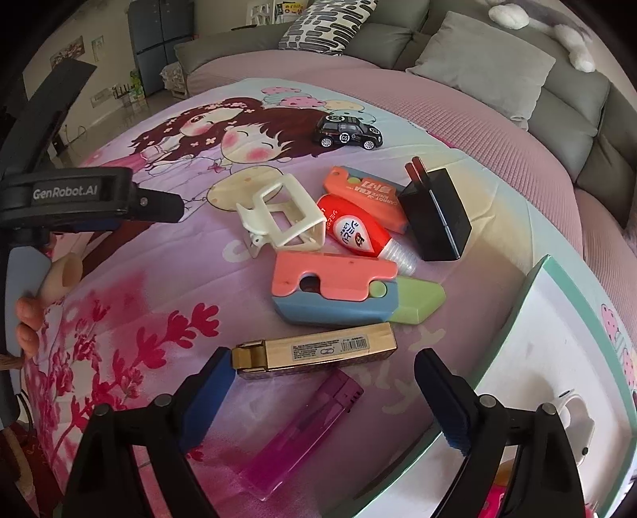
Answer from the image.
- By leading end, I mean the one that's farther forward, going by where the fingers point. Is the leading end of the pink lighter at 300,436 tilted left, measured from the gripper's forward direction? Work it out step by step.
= Ends: upper 349,376; lower 248,491
Axis, lower to upper (right, down, forward): (0.62, -0.64, 0.45)
Fingers: (0.02, -0.17, 0.99)
Result: no
